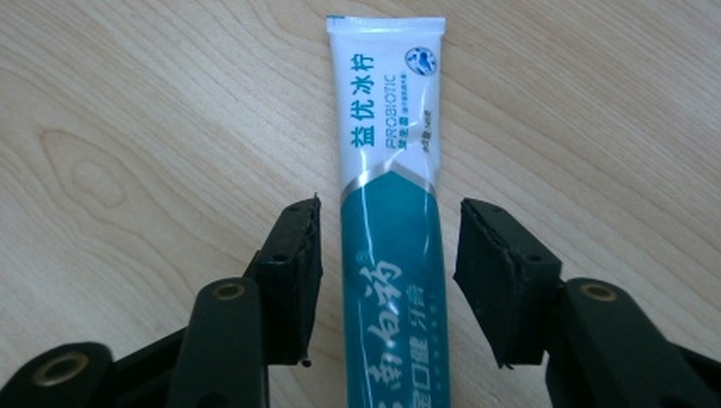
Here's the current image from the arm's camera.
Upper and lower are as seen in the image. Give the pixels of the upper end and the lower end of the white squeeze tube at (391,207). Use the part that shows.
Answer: (381,11) and (400,406)
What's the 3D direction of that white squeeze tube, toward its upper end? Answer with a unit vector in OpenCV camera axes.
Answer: (-0.02, -0.96, 0.28)
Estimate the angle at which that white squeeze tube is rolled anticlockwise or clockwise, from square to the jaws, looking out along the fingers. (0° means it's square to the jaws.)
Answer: 2° anticlockwise
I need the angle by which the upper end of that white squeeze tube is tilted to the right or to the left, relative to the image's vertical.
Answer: 3° left
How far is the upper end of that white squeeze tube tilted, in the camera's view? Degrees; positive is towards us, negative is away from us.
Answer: -20
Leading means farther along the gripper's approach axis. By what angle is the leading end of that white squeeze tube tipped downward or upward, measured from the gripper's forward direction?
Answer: 56° up
